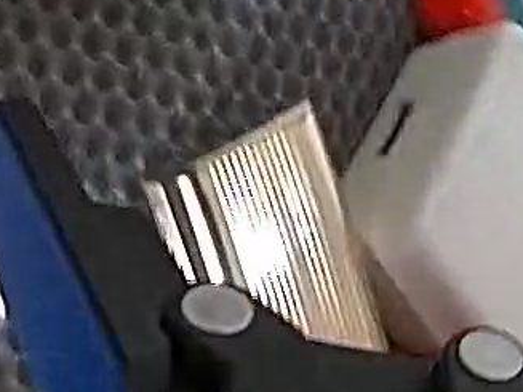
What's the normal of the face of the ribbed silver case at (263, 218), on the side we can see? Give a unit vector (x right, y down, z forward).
(0.41, 0.01, -0.91)
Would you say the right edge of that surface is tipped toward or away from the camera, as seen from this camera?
Away.
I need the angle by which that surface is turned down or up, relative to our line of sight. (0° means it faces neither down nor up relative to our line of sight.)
Down by 2°.
